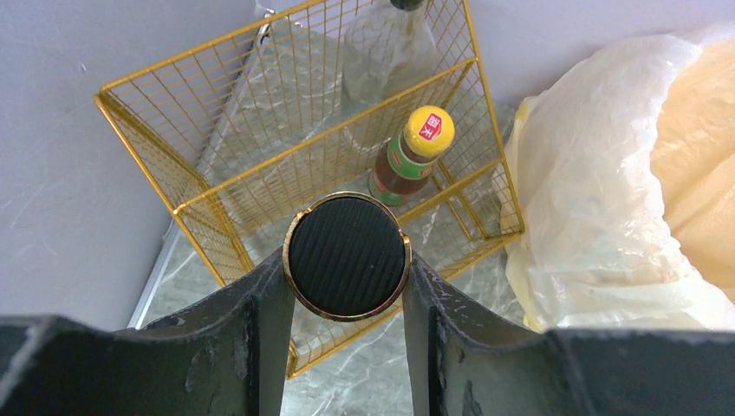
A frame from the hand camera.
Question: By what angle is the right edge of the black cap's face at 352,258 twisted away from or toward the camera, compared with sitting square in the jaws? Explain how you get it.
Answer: Normal (right, down, forward): (0.05, -0.16, -0.99)
Line between the fingertips: (1.00, 0.01, 0.00)
Result: 3° away from the camera.

